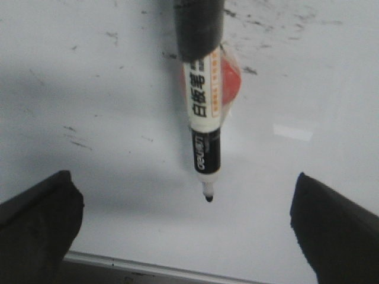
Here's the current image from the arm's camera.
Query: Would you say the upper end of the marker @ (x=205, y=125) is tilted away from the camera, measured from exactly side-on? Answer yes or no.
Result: No.
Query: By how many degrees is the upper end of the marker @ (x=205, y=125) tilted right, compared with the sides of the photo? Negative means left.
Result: -2
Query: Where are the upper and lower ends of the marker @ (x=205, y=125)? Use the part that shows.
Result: (x=202, y=48) and (x=208, y=202)
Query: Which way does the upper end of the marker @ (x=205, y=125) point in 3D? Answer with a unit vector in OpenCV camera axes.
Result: x=-0.07, y=-0.77, z=-0.64
